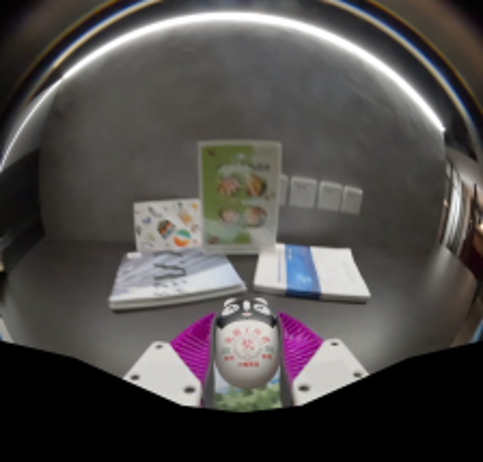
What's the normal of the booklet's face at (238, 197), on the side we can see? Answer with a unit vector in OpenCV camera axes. x=0.05, y=0.37, z=-0.93
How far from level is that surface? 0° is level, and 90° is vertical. 90 degrees
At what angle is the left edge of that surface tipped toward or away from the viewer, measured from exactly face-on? toward by 2 degrees
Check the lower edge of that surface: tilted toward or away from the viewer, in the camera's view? away
